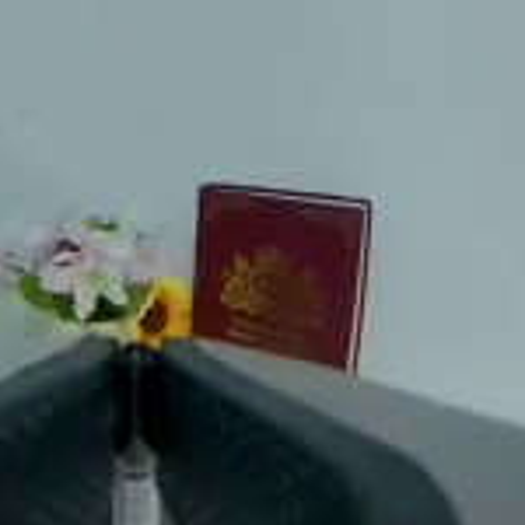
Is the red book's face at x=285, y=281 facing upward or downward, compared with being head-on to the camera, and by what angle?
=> downward by 15 degrees
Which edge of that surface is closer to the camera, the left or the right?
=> the right edge
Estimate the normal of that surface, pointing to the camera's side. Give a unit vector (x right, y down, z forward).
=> [-0.43, 0.20, -0.88]
